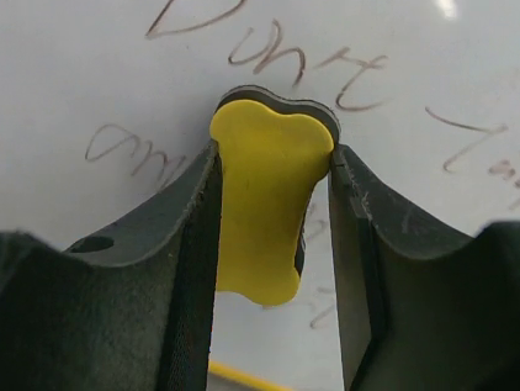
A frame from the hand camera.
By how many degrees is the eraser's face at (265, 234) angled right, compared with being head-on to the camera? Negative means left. -3
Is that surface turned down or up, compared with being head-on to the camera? Down.
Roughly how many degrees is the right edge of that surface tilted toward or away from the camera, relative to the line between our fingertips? 0°.
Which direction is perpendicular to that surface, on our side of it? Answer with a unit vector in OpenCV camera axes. [-0.05, 0.54, -0.84]
